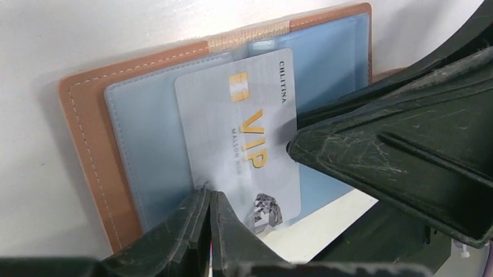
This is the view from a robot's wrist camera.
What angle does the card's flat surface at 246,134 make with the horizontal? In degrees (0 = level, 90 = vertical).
3 deg
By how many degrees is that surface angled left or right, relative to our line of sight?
37 deg right
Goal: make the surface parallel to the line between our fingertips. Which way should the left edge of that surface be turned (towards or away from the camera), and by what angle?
Turn it 32 deg away from the camera
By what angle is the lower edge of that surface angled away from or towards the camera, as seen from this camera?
14 deg away
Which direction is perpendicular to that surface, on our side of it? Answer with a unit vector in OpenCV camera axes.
(0.58, 0.21, -0.79)
